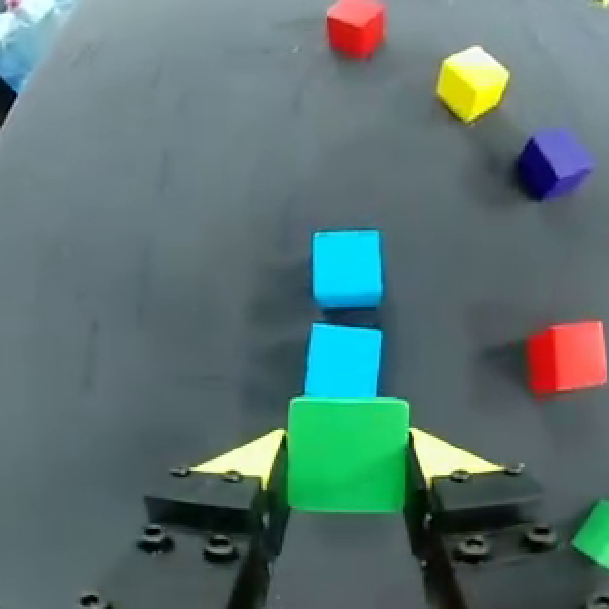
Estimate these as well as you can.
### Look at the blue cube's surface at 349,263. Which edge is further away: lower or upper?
the upper edge

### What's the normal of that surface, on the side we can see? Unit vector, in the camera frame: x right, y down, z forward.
x=-0.15, y=-0.23, z=-0.96

